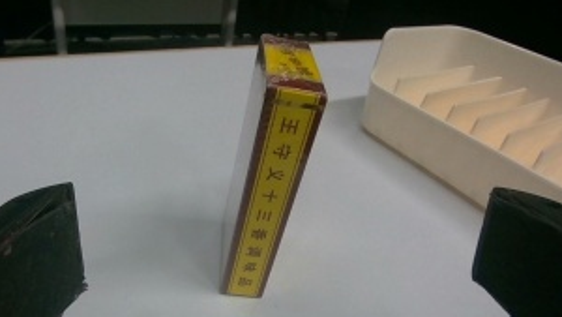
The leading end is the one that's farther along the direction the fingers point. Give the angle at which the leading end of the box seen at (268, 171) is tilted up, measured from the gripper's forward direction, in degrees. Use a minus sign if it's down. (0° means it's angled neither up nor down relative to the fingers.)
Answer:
-74
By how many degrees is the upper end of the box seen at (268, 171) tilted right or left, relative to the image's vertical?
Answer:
13 deg right
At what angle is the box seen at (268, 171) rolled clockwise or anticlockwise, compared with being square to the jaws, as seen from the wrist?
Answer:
10 deg clockwise
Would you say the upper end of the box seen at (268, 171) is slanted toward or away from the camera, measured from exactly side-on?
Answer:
toward
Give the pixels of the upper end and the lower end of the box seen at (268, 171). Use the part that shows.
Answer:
(299, 41) and (238, 296)
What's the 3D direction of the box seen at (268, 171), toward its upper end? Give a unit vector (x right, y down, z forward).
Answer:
[0.21, -0.86, -0.47]
